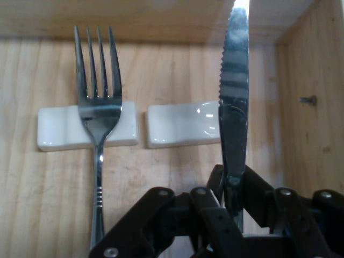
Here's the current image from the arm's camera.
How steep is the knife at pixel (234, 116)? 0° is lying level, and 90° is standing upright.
16°
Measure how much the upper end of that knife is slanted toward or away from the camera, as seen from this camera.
away by 2°
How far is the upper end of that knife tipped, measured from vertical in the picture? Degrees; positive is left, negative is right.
-1
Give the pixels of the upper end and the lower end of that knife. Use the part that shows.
(237, 0) and (232, 230)
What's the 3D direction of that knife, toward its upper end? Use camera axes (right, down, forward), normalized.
(0.02, -1.00, -0.01)
